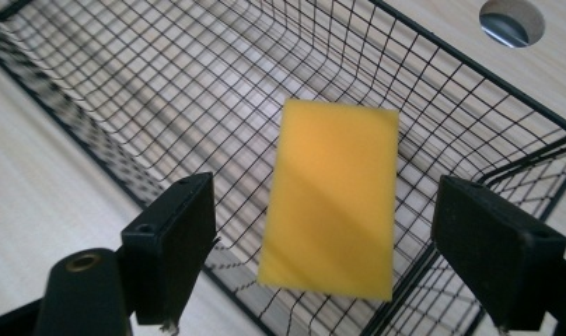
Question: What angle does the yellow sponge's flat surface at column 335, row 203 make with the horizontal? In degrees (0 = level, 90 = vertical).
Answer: 1 degree

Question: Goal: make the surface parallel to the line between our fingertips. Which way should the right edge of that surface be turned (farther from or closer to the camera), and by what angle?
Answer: turn it 2 degrees farther from the camera

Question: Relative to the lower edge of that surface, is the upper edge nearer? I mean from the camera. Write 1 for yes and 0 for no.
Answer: 0

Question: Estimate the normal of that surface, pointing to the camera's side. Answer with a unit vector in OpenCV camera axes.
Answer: x=-0.06, y=-0.30, z=-0.95

